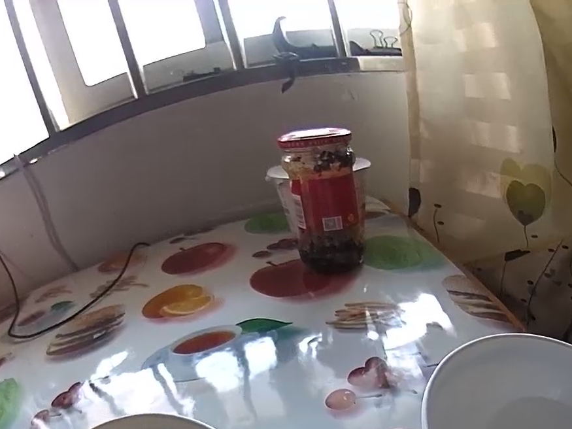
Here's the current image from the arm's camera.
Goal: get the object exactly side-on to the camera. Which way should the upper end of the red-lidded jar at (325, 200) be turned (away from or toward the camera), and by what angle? Turn it away from the camera by 16 degrees
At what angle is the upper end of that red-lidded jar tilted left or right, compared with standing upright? Left by 1 degree
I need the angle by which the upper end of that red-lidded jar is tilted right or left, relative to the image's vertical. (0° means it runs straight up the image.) Left by 9 degrees
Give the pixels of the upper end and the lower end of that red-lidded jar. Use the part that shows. (312, 128) and (336, 272)
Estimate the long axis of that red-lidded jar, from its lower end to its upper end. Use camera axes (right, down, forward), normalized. x=-0.18, y=-0.94, z=-0.28
